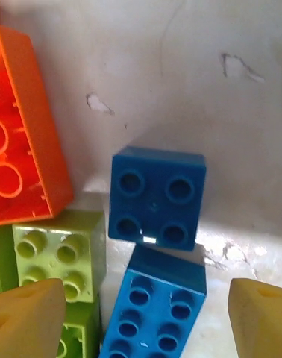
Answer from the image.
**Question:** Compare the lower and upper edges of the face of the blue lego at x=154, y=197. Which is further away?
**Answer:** Lower

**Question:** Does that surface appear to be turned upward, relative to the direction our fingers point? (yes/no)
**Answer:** Yes

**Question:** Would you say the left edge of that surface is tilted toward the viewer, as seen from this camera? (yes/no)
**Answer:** No

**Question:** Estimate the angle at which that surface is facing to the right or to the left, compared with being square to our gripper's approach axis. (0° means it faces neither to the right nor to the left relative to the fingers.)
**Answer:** Left by 12 degrees

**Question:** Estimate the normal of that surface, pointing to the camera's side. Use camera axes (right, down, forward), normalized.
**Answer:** x=-0.21, y=0.23, z=-0.95

